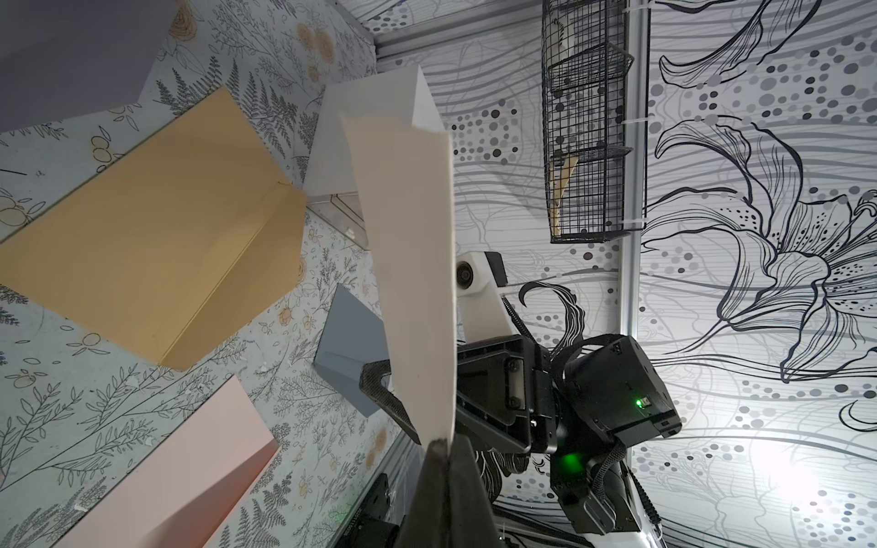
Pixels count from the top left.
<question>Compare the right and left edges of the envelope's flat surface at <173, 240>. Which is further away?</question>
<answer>The right edge.</answer>
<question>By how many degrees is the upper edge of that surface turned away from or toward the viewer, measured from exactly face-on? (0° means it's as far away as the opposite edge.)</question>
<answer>Away from the viewer by 4°.</answer>
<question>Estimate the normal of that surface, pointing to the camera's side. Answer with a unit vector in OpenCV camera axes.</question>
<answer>(0.94, -0.01, -0.33)</answer>
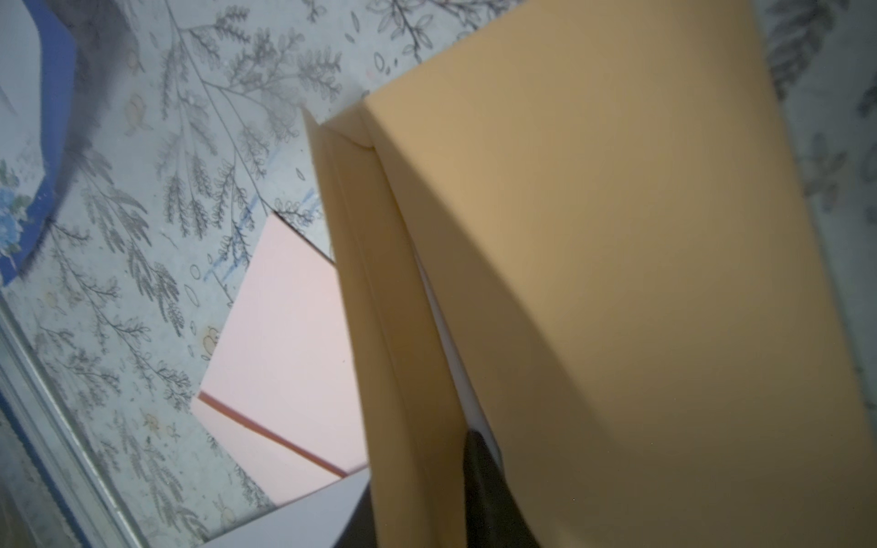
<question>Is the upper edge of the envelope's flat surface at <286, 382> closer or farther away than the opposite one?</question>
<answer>Closer.</answer>
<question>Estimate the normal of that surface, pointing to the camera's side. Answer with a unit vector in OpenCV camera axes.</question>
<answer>(-0.31, 0.15, -0.94)</answer>
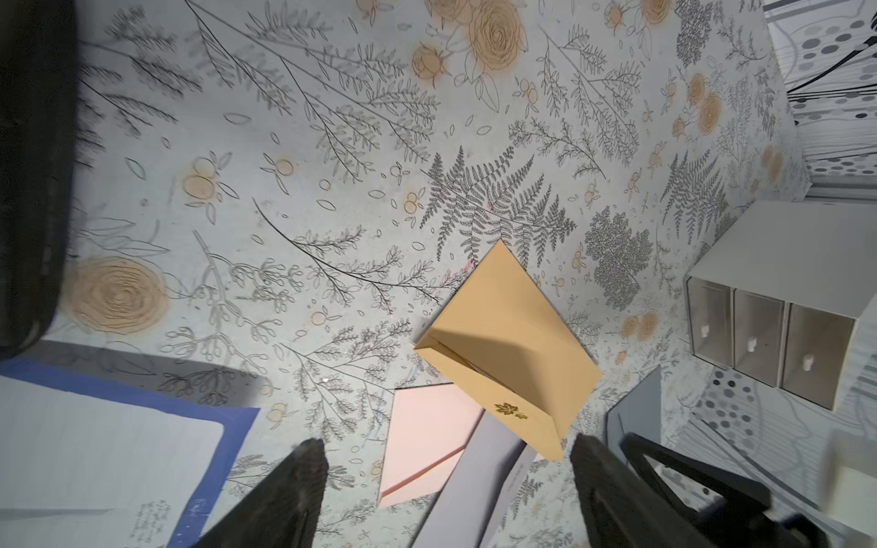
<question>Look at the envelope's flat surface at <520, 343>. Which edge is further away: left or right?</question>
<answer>The right edge.</answer>
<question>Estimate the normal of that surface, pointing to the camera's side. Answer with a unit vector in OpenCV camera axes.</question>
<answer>(0.44, 0.17, -0.88)</answer>
